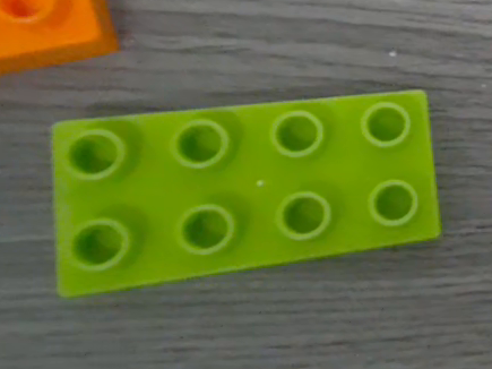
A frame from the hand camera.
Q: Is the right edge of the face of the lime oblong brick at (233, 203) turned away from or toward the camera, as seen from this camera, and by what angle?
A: 13° toward
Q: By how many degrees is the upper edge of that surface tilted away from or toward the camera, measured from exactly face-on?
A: 7° away
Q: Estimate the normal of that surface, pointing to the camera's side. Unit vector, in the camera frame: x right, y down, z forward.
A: x=-0.22, y=-0.13, z=-0.97
